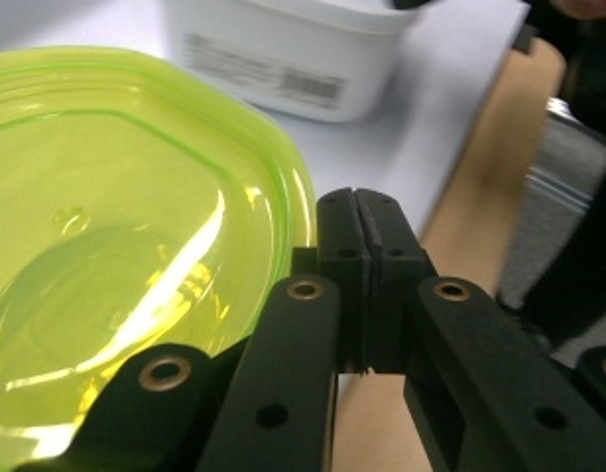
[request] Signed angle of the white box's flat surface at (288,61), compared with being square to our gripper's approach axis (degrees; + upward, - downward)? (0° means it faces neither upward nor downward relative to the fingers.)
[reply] -42
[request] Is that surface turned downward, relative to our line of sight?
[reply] Yes.
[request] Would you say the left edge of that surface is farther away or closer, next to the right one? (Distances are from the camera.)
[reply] Farther away.
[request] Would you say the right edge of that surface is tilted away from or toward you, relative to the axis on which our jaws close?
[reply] Toward me.
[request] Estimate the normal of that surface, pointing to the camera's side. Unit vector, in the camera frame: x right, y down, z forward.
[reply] x=-0.19, y=0.85, z=-0.49
